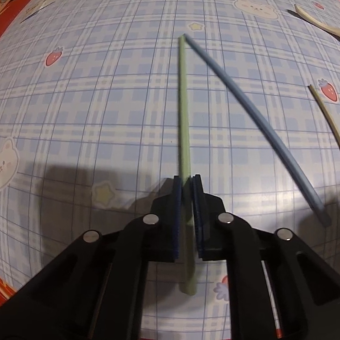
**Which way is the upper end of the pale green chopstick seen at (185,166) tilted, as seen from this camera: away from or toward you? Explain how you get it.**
Ends: upper (180,35); lower (190,295)
Axis, lower to upper (right, down, forward): x=-0.02, y=-0.98, z=0.18
Result: Away.

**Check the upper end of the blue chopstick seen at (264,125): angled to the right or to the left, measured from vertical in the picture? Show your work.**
Ends: upper (183,34); lower (327,227)
Result: Left.

